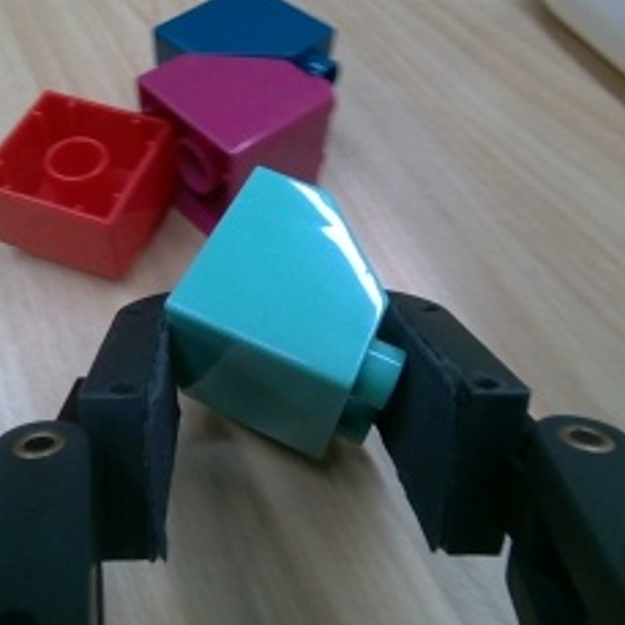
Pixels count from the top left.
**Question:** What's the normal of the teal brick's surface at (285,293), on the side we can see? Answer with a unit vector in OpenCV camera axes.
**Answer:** (0.17, -0.44, -0.88)

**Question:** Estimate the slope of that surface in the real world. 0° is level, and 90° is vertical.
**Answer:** 6°.

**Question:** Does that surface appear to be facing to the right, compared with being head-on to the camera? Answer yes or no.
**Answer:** Yes.

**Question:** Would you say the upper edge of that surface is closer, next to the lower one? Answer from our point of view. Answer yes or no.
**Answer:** No.

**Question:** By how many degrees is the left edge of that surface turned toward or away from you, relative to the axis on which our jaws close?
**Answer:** 2° toward.

